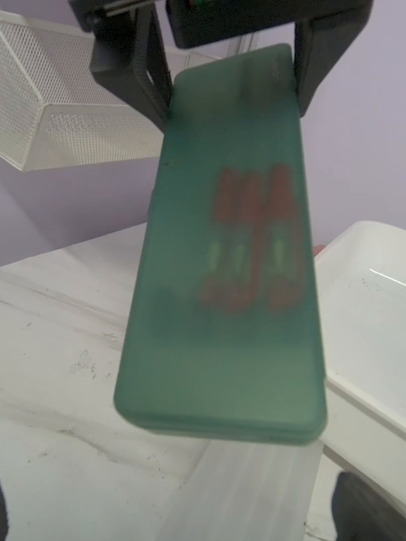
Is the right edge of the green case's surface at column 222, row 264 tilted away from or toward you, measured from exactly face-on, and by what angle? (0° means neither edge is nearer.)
toward by 8°
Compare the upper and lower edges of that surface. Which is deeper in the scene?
upper
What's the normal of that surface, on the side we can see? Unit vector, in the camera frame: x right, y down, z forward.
[-0.16, -0.55, -0.82]
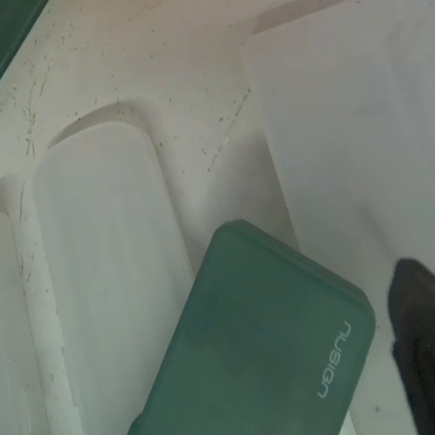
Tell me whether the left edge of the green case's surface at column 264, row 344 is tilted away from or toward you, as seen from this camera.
away
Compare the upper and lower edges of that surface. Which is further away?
lower
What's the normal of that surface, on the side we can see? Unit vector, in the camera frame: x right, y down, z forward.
[-0.25, 0.13, -0.96]
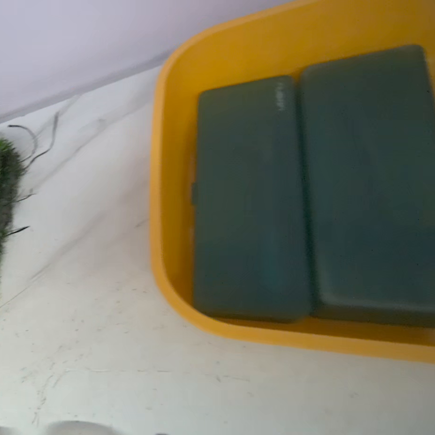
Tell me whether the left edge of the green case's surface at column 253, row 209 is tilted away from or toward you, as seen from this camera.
toward
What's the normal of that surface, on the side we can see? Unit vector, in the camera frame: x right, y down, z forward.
[0.09, -0.47, -0.88]
